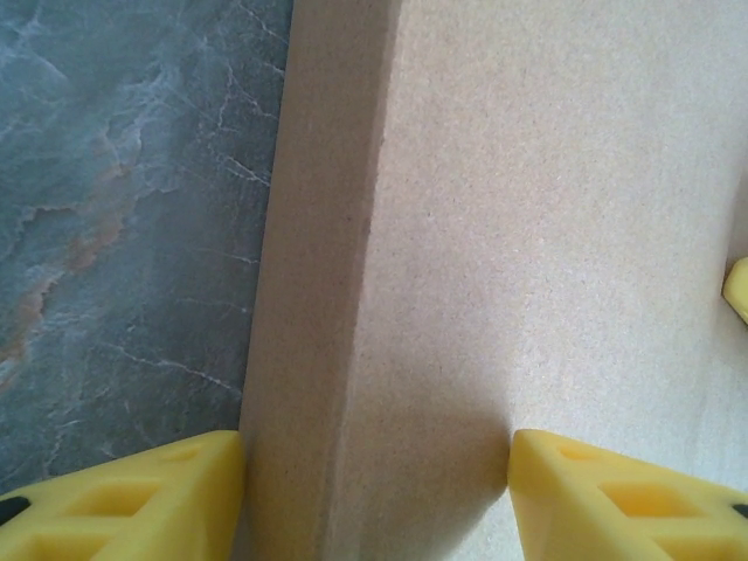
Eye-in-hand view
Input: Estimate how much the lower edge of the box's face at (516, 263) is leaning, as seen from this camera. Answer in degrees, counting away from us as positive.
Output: 6
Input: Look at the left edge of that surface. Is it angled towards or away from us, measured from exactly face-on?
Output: towards
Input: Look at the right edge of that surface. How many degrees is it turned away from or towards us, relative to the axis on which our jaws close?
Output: 37 degrees away
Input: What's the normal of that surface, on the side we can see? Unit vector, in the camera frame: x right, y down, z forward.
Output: x=0.60, y=0.09, z=-0.80
